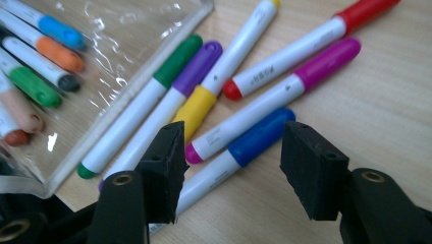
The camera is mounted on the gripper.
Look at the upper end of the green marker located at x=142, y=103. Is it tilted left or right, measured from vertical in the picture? right
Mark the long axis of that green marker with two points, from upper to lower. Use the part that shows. x=198, y=36 and x=82, y=177
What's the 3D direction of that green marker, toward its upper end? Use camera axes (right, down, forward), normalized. [0.63, -0.78, 0.03]
